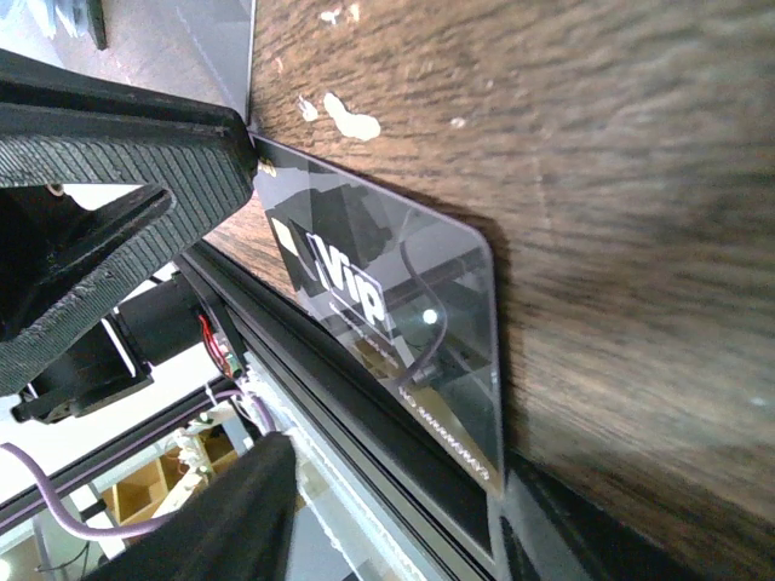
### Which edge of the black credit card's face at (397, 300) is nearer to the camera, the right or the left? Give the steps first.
Normal (right, down, forward): (-0.81, 0.44, -0.40)
Result: The right edge.

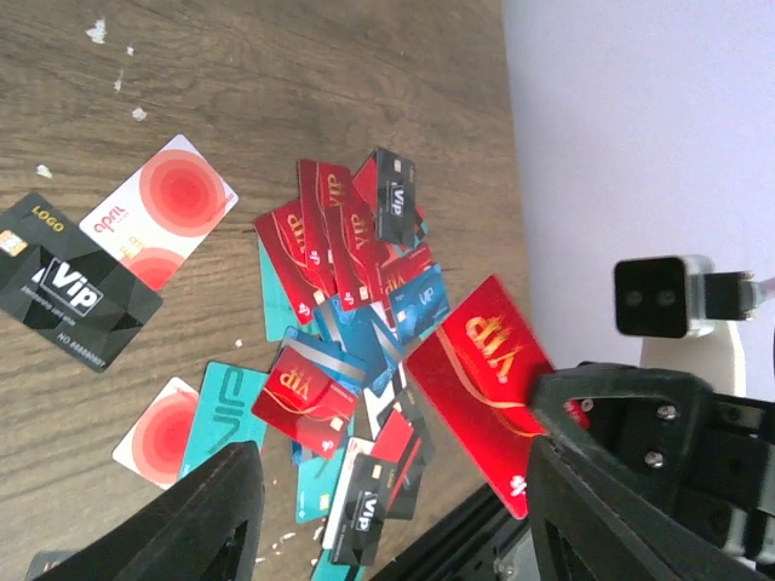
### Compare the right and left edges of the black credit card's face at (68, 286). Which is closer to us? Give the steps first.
Normal (right, down, forward): (0.74, -0.04, -0.67)
Result: The left edge.

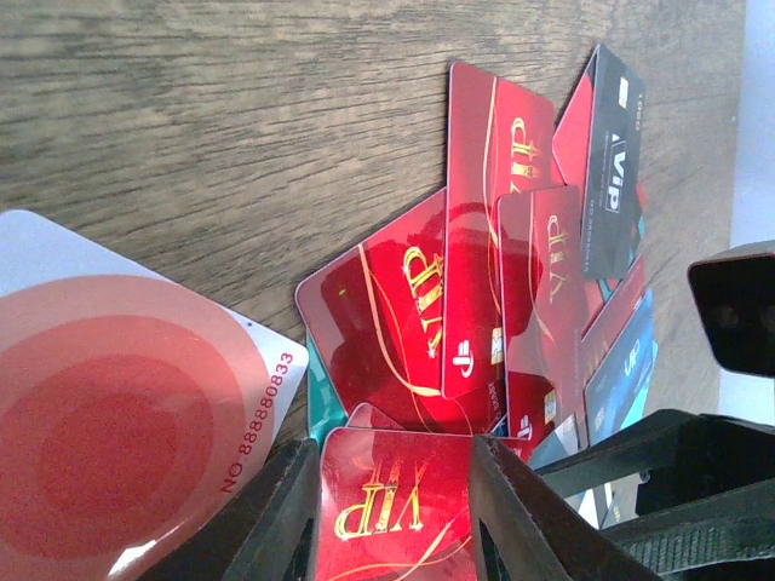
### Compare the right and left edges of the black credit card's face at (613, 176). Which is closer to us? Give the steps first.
Normal (right, down, forward): (0.71, 0.11, -0.69)
Result: The left edge.

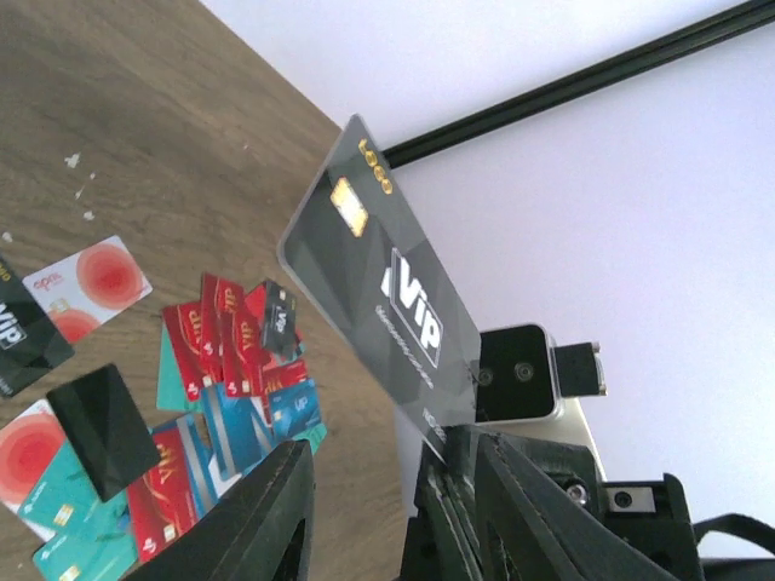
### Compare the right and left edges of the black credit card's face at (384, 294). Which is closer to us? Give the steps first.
Normal (right, down, forward): (0.85, -0.18, -0.49)
Result: The left edge.

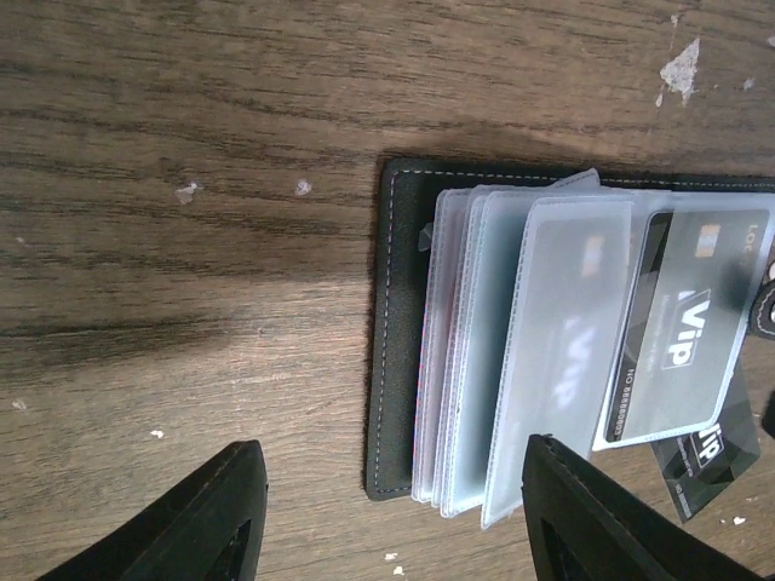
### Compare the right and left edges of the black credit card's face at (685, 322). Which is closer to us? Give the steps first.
Normal (right, down, forward): (0.31, 0.31, -0.90)
Result: The left edge.

